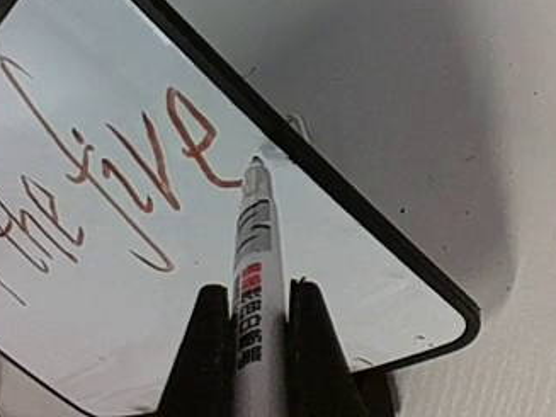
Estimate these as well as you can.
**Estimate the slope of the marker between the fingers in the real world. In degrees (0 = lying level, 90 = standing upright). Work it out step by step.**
Ends: upper (256,157); lower (260,416)
Axis, lower to upper (right, down, forward): (-0.04, -0.39, 0.92)
Up: (-0.70, -0.11, -0.71)
Result: 35°

